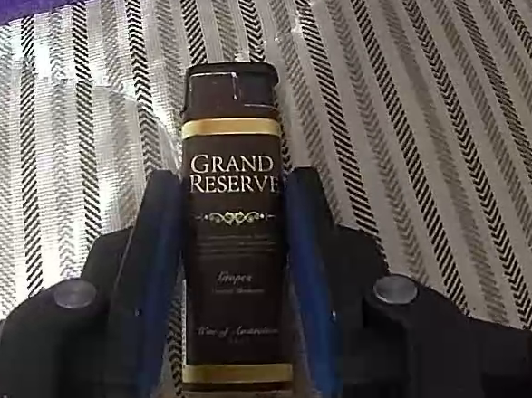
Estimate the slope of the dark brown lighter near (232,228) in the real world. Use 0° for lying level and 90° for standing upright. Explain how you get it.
Ends: upper (228,63); lower (235,392)
Axis, lower to upper (right, down, forward): x=-0.05, y=-0.96, z=0.28
Up: x=0.02, y=-0.29, z=-0.96
Result: 0 deg
